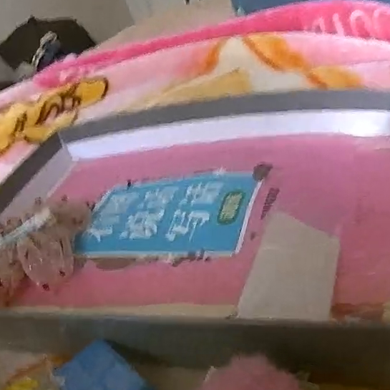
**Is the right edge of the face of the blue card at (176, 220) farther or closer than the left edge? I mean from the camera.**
closer

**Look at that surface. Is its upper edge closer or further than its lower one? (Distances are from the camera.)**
further

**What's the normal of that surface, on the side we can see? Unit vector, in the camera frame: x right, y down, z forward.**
x=-0.27, y=-0.80, z=-0.53

